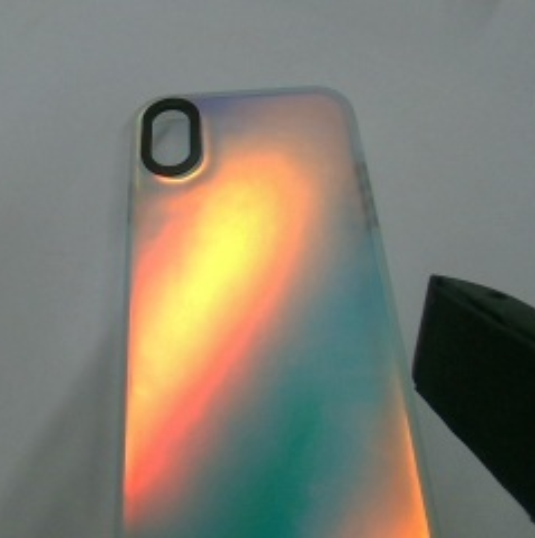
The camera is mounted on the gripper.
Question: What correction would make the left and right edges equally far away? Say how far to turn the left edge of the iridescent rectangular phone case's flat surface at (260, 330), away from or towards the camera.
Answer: turn it away from the camera by 7°

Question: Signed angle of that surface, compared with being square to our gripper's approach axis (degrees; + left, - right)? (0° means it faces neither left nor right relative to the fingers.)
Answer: 7

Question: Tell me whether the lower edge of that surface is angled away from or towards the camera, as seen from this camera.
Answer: towards

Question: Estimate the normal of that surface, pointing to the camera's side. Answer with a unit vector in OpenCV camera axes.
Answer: (0.13, -0.42, -0.90)

